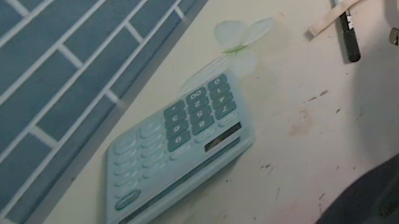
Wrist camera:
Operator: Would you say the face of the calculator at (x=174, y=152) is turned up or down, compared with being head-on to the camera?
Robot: Up
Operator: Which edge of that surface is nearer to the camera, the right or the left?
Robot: The right edge
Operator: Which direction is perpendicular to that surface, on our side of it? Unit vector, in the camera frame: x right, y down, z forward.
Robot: x=-0.48, y=-0.64, z=-0.60
